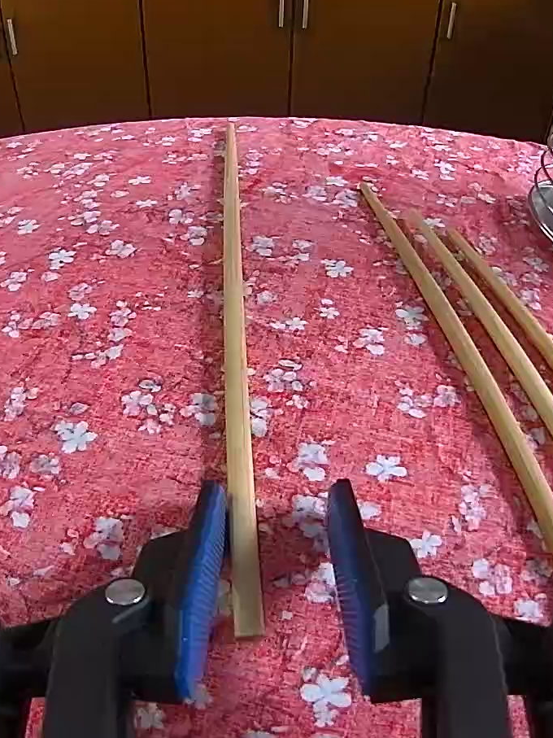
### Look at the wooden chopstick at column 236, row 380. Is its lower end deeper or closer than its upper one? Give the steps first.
Ends: lower column 249, row 637; upper column 230, row 123
Axis, upper to lower (right, down, forward): x=0.08, y=0.77, z=-0.63
Result: Closer.

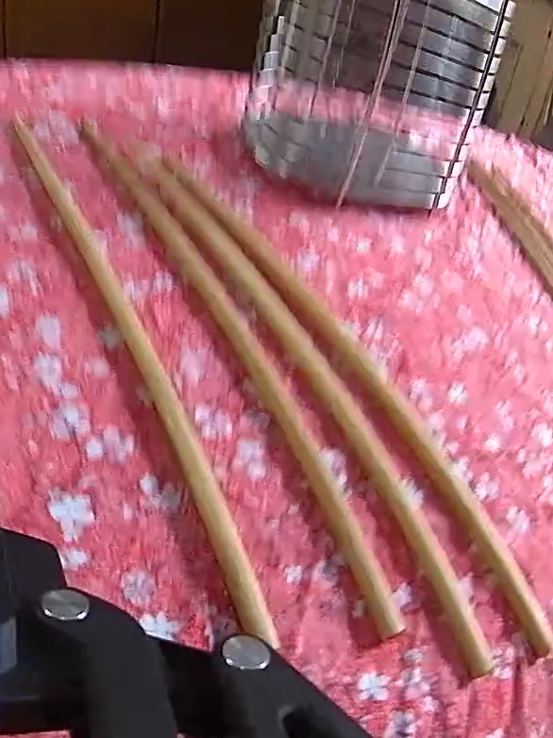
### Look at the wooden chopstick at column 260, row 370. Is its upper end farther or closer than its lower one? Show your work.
Ends: upper column 86, row 124; lower column 393, row 637
Axis, lower to upper (right, down, forward): x=-0.49, y=-0.75, z=0.45
Result: Farther.

